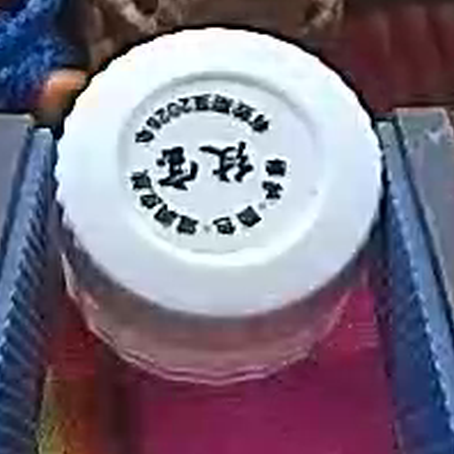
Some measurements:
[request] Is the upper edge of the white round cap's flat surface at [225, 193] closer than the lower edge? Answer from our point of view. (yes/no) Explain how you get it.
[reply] Normal (right, down, forward): [0.04, -0.32, -0.95]
Result: No
